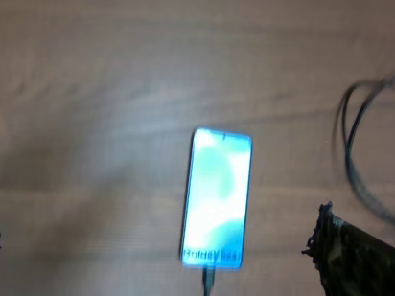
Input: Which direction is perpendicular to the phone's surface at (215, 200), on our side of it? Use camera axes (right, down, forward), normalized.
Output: x=0.29, y=-0.03, z=-0.96
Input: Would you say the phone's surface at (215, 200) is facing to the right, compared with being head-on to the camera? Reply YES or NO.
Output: YES
